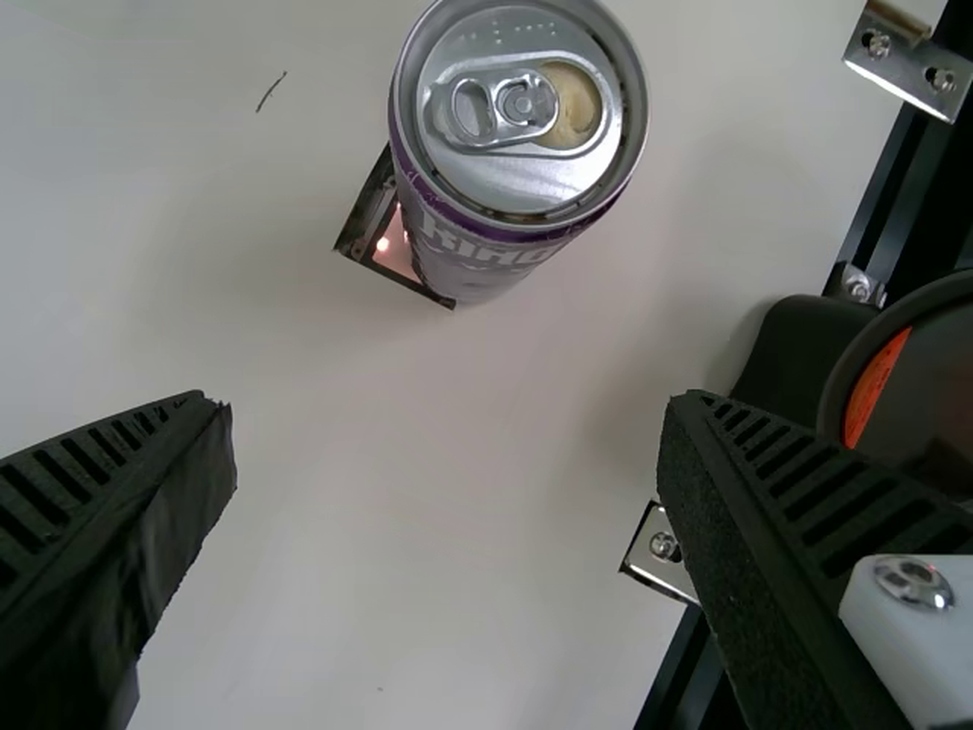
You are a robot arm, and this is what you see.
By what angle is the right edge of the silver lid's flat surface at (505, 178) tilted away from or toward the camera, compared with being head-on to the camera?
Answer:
Away by 11 degrees
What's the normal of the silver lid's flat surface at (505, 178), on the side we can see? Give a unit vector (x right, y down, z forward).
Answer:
(0.16, 0.06, -0.99)
